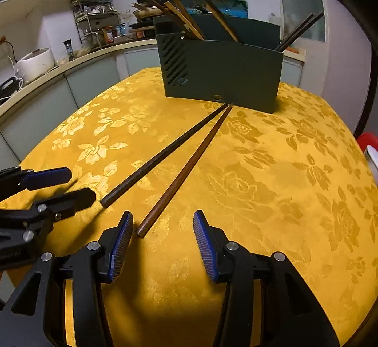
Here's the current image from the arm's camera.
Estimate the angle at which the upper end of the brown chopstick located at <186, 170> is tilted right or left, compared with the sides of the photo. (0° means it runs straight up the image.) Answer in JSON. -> {"direction": "right", "degrees": 35}
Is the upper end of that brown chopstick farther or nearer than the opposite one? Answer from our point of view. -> farther
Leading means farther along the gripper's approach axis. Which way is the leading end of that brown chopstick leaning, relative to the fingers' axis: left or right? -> right
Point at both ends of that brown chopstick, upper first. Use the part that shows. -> <231, 104> and <138, 235>
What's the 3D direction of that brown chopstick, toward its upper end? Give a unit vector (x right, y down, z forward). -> (0.46, -0.67, 0.58)
